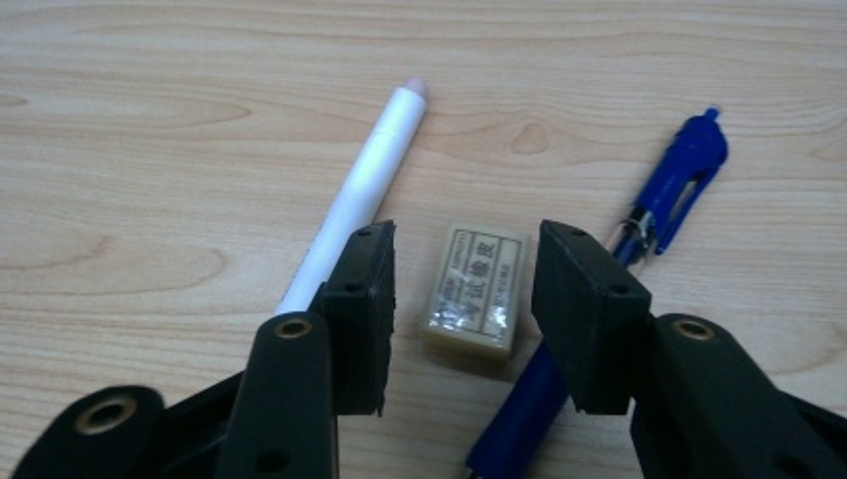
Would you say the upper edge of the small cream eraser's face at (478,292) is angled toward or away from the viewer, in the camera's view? Away.
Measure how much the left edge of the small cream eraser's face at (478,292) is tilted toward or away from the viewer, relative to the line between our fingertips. Away by 5°.
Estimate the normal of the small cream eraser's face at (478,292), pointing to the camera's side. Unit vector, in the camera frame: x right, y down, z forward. x=-0.08, y=-0.51, z=-0.86
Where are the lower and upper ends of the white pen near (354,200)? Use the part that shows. (287,320) and (422,80)
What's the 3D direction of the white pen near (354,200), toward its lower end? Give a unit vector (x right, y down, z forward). x=-0.35, y=0.81, z=-0.47
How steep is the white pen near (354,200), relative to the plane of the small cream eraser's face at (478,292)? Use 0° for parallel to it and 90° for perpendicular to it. 1°.
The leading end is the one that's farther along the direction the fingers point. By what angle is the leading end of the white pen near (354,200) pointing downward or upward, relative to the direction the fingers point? Up by 42°.
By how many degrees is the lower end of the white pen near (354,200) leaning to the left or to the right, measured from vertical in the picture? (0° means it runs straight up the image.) Left by 29°.
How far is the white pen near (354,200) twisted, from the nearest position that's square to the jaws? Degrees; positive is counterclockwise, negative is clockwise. -30
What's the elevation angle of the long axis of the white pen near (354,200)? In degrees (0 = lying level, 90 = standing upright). 1°.
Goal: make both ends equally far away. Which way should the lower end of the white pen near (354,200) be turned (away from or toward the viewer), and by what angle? Turn it away from the viewer by 32°.
